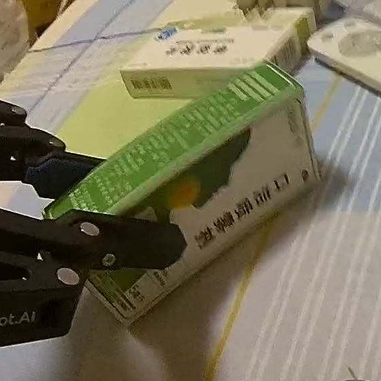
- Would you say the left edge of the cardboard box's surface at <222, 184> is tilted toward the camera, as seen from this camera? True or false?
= true
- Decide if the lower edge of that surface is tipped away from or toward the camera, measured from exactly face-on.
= away from the camera
